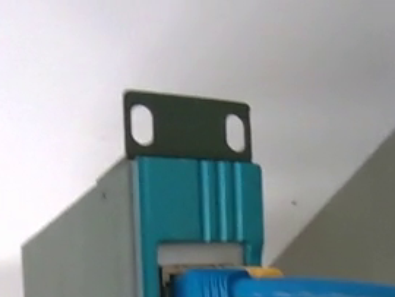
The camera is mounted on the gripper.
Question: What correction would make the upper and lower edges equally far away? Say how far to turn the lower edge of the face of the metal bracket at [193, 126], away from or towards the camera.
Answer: turn it away from the camera by 22 degrees

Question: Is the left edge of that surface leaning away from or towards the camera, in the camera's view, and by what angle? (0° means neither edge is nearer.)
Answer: towards by 25 degrees

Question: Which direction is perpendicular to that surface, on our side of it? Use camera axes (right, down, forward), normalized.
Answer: [0.40, -0.31, -0.86]

